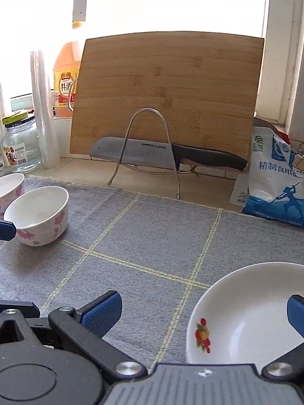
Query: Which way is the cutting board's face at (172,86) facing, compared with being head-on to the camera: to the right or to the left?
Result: left
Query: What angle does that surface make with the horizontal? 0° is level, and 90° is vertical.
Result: 71 degrees
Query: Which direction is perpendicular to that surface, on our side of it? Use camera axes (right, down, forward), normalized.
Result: x=-0.34, y=0.22, z=-0.92
